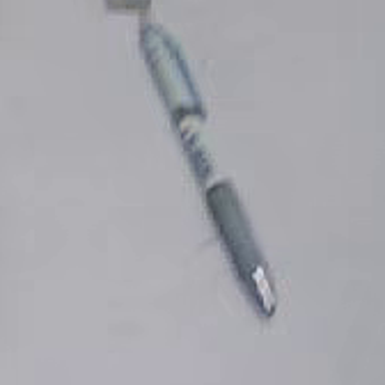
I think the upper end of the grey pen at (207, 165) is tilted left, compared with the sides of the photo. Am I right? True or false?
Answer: true
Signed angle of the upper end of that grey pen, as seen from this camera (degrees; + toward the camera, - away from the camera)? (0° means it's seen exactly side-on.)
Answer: -29
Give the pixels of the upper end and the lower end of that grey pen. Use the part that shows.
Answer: (145, 16) and (269, 315)
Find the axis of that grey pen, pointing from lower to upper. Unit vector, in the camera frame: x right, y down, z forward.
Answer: x=-0.33, y=-0.83, z=0.46
